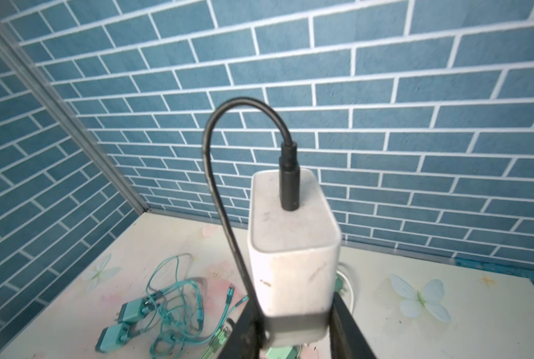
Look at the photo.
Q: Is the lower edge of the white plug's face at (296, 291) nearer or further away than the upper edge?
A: Further away
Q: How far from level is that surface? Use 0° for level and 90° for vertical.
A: 79°
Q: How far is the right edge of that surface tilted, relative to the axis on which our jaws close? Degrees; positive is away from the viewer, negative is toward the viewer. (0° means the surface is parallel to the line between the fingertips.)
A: 6
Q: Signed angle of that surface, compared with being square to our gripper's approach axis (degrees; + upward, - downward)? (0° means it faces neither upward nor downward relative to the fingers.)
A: -2
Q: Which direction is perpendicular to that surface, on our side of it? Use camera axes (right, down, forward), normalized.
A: [0.00, 0.44, -0.90]
